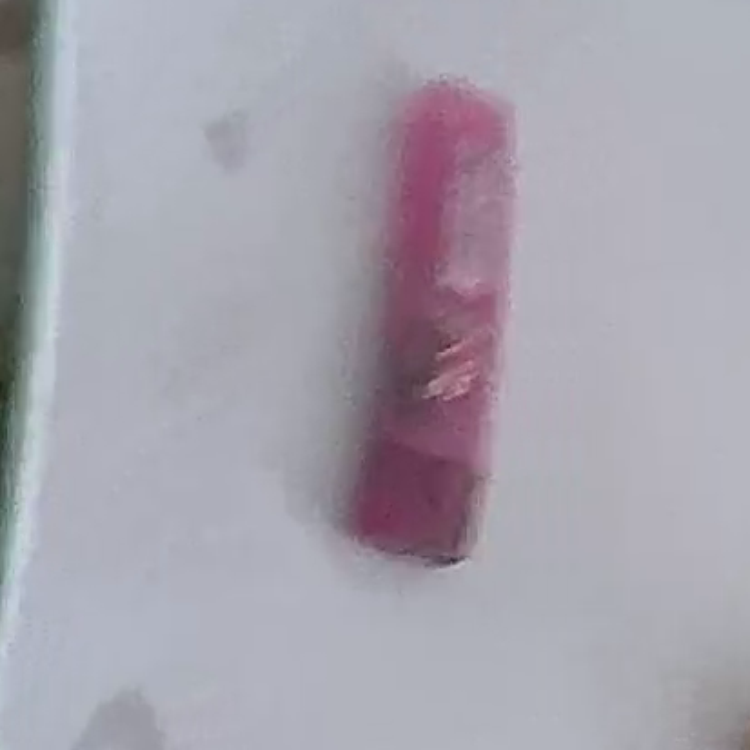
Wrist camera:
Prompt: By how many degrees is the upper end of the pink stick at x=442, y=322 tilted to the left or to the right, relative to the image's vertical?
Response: To the right by 6°

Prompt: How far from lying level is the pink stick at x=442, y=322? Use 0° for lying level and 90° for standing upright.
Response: 0°

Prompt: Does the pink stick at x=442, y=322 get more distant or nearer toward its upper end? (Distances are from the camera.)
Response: More distant

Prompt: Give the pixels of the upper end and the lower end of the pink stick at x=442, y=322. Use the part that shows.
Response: x=455, y=81 and x=405, y=560

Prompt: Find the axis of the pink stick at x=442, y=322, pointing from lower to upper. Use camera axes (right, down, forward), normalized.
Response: x=0.14, y=-0.94, z=0.32

